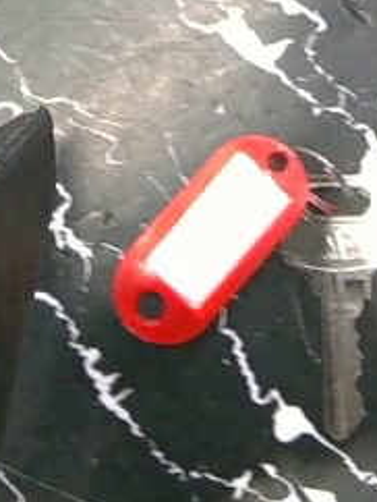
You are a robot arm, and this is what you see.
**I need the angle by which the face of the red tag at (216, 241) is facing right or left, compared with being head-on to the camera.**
0°

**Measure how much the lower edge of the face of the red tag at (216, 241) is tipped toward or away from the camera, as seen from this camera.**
0°

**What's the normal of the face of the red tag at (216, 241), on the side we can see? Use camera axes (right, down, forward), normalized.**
x=-0.03, y=0.01, z=-1.00

